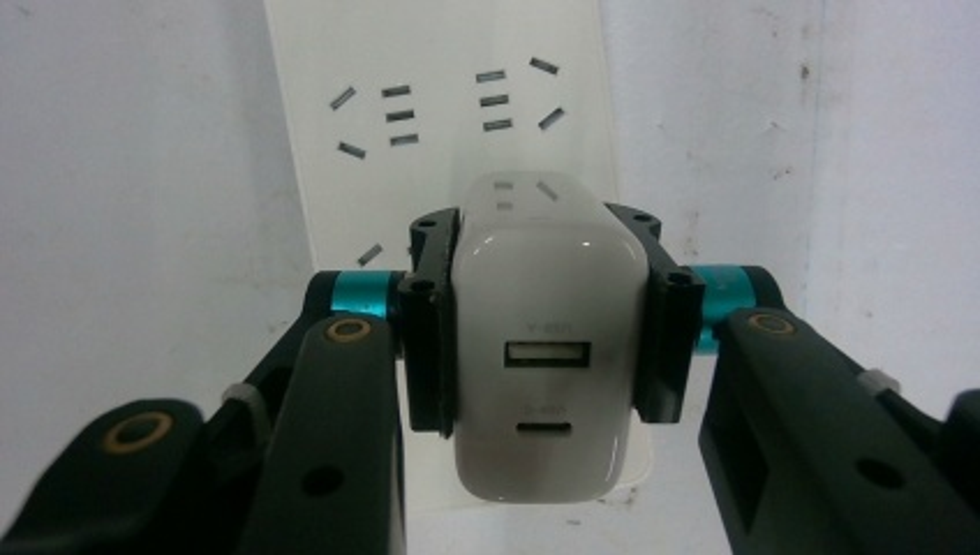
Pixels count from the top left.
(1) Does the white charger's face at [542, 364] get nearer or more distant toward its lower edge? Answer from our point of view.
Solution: more distant
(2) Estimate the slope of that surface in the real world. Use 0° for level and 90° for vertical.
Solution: 13°
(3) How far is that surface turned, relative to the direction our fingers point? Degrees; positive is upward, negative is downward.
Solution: -1
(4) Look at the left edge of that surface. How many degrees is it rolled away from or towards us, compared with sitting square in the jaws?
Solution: 0°
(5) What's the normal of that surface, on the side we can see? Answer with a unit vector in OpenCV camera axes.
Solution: [0.00, 0.33, -0.94]
